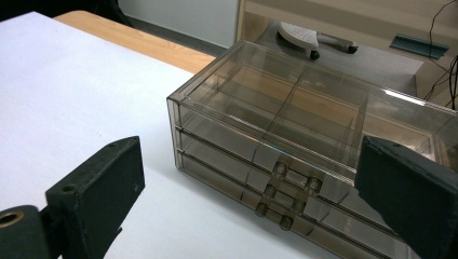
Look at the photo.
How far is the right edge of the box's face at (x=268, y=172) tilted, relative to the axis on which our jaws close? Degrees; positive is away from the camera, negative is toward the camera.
-28

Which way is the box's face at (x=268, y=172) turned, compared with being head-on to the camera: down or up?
down

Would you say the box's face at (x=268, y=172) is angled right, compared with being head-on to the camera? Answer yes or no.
no

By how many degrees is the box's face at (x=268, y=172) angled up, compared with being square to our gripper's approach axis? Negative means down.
-26

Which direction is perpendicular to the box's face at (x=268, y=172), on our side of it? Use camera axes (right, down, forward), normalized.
x=-0.47, y=0.60, z=-0.65

